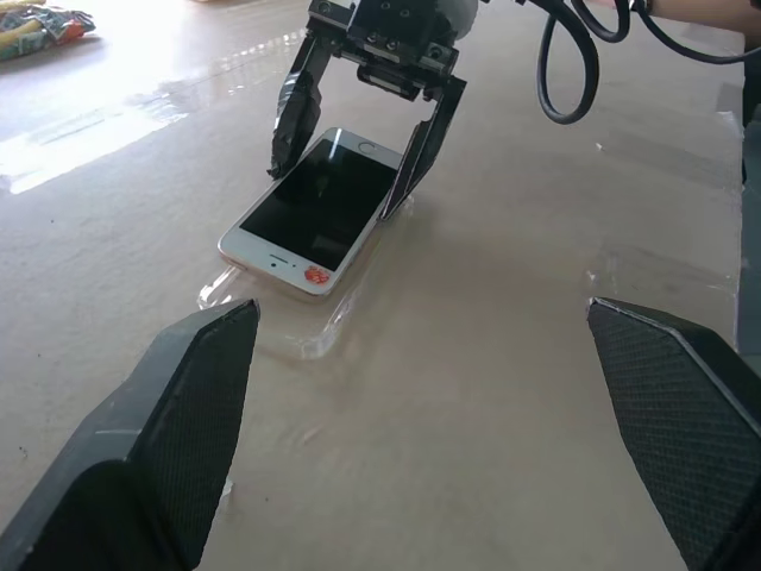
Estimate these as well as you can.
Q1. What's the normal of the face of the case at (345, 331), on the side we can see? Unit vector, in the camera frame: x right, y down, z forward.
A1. x=0.09, y=-0.69, z=-0.72

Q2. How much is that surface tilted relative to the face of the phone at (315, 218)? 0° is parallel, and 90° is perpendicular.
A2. 4 degrees

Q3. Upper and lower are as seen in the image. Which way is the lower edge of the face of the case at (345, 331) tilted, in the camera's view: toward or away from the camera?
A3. toward

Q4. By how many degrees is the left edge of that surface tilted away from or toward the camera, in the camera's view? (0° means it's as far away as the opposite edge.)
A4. 2 degrees toward

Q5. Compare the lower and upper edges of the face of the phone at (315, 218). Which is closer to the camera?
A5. lower

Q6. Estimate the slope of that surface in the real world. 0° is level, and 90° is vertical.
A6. 3 degrees

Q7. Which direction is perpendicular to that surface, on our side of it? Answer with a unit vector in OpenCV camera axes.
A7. x=0.10, y=-0.64, z=-0.76

